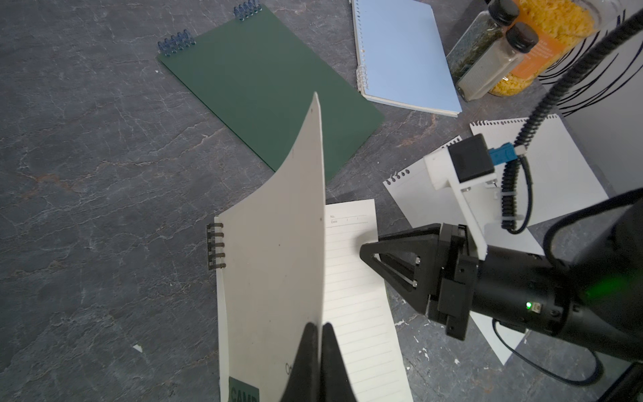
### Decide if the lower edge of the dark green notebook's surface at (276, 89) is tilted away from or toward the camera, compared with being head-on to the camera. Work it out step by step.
Normal (right, down, forward): x=0.25, y=-0.34, z=-0.91
Result: toward

